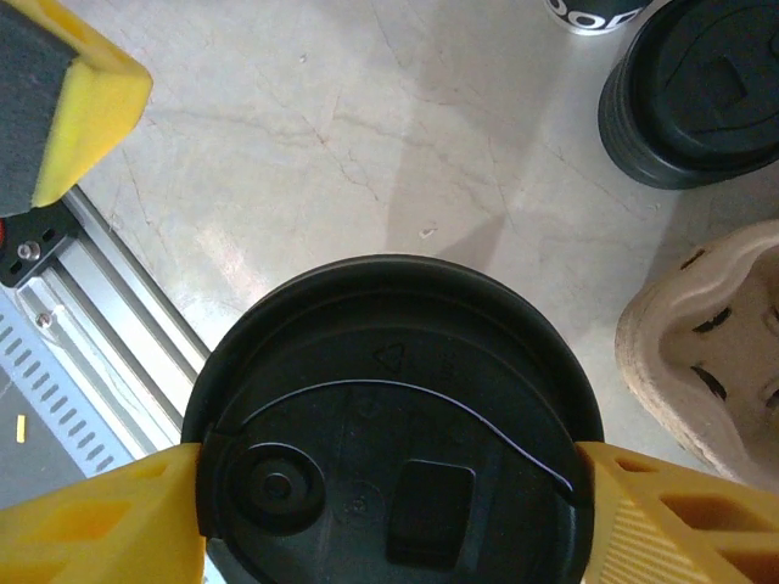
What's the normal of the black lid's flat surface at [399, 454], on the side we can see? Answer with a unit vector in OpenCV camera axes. x=-0.02, y=0.14, z=-0.99
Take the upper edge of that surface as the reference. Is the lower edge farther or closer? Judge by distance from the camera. Farther
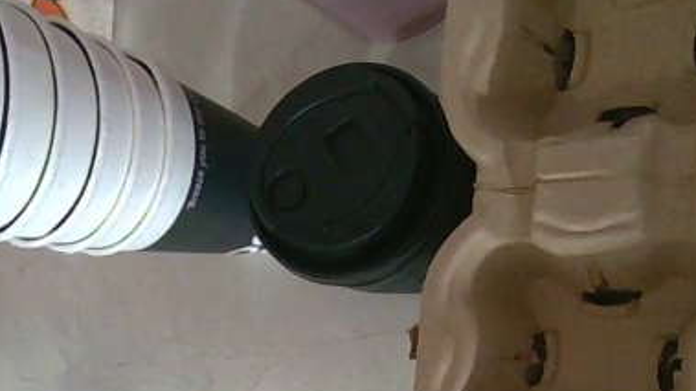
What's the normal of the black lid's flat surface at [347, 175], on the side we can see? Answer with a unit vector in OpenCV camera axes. x=-0.42, y=-0.32, z=-0.85
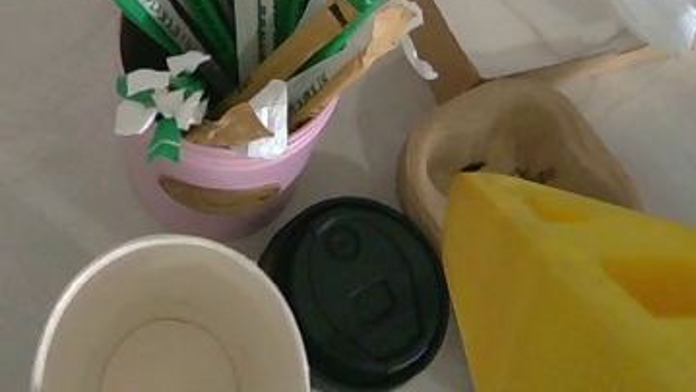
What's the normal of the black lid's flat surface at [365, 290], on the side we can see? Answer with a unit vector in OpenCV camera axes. x=0.25, y=-0.29, z=-0.92
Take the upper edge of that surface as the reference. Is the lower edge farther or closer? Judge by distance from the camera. Closer
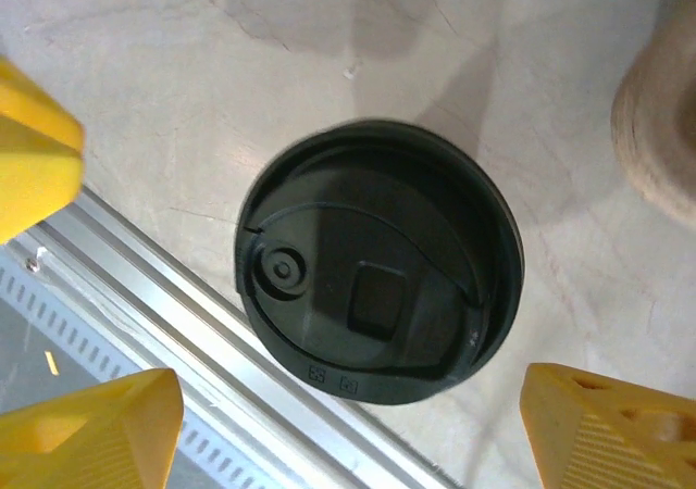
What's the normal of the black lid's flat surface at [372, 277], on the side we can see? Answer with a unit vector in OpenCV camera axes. x=-0.31, y=0.29, z=-0.91
